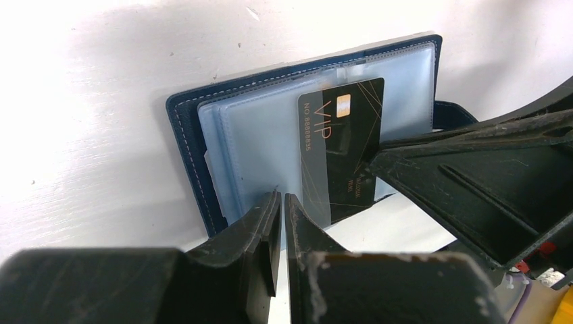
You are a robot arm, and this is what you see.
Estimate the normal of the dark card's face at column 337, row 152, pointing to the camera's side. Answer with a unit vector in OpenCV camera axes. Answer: x=0.45, y=0.37, z=-0.81
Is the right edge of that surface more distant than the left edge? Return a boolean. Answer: true
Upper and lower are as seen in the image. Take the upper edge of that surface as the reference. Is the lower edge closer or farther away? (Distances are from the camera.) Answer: farther away
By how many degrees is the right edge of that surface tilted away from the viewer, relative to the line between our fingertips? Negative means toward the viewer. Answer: 28
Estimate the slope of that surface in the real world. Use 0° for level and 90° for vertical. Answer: 0 degrees
